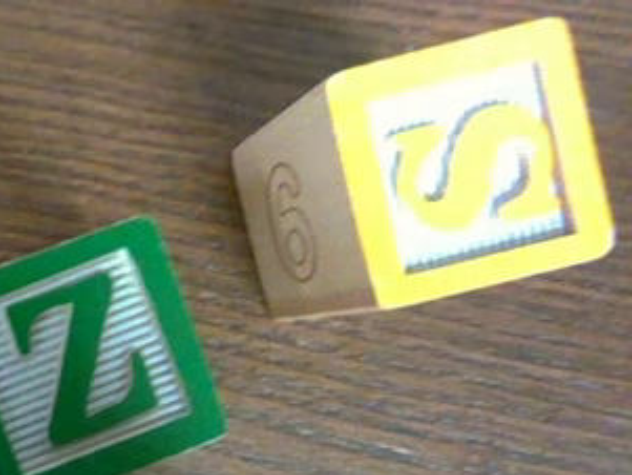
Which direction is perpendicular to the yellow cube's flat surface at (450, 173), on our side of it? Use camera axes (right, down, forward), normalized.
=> [0.44, -0.18, -0.88]
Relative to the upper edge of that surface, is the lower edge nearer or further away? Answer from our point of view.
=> nearer
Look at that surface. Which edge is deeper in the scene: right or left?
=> right
